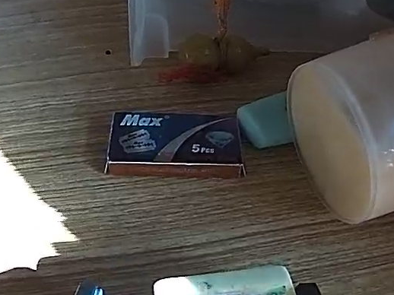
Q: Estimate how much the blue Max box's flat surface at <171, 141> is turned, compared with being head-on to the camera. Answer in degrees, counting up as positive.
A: 44
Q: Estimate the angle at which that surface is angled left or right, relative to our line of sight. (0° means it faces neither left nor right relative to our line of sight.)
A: Right by 2°.
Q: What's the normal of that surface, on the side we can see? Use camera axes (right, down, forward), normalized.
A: x=0.06, y=-0.69, z=-0.72
